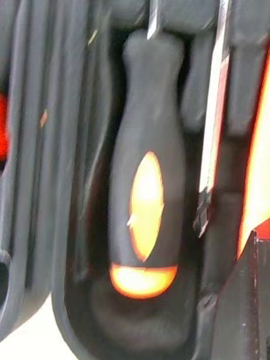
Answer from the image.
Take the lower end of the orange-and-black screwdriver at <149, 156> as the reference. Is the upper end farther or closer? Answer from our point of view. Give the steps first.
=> Ends: upper <156, 0>; lower <143, 298>
Axis, lower to upper (right, down, forward): (0.05, -0.99, 0.12)
Result: farther
